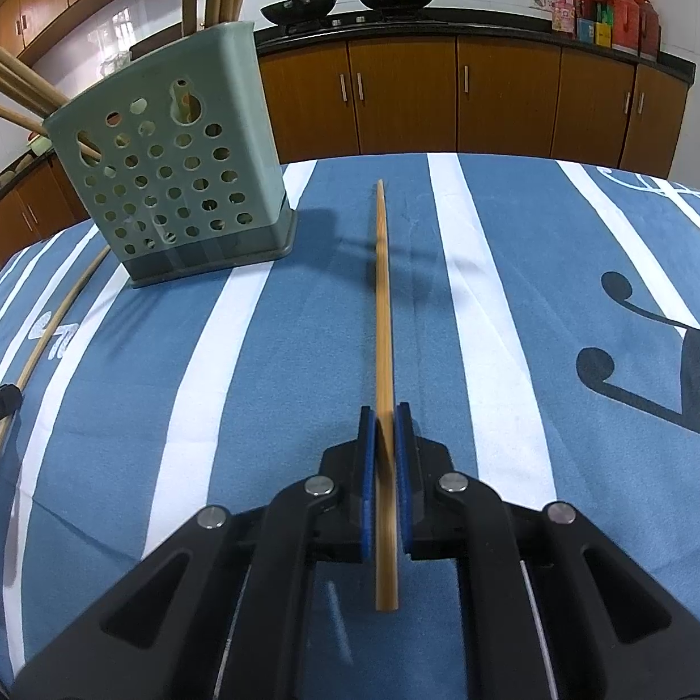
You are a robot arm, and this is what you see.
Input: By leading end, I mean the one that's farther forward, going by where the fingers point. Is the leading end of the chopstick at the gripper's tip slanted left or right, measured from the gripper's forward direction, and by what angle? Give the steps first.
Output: Ends: upper x=380, y=179; lower x=388, y=611
Axis, lower to upper (right, down, forward): [0.05, -0.79, 0.61]
Fingers: [0.09, -0.30, 0.95]
Result: 1 degree left
